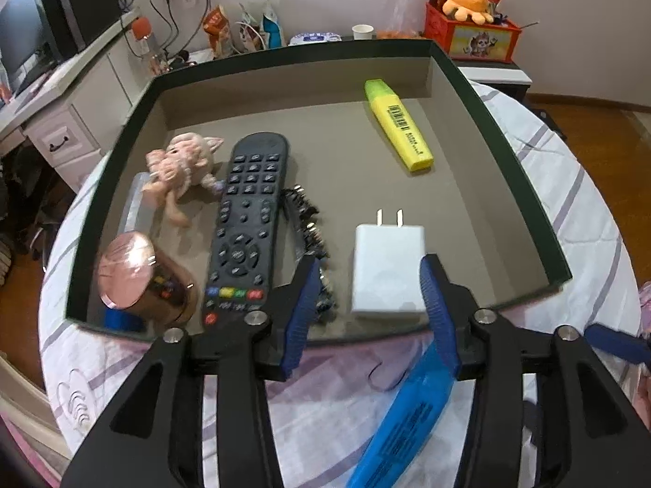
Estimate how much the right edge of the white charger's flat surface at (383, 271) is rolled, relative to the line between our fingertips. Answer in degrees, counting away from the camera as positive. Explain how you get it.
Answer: Normal (right, down, forward): (-0.12, -0.40, -0.91)
Line between the fingertips: (0.99, 0.02, -0.13)
Result: -1
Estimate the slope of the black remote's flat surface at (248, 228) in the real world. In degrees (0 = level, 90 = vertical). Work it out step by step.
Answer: Normal (right, down, forward): (-0.10, -0.36, -0.93)
Up: (-0.10, -0.42, -0.90)
Result: 3°
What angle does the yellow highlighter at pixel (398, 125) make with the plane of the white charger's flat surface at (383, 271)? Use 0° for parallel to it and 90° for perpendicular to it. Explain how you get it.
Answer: Ends: lower (425, 172); upper (370, 78)
Axis, upper to lower (right, down, forward): (0.28, 0.89, -0.35)
Other normal: (-0.12, -0.40, -0.91)
Result: 4°
